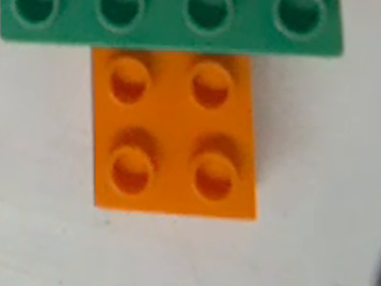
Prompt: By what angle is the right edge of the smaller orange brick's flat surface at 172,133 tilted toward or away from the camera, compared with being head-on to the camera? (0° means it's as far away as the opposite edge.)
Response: 2 degrees toward

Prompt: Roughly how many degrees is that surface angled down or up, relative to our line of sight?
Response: 16 degrees down

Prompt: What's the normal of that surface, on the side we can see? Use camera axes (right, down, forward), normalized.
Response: x=-0.02, y=0.29, z=-0.96

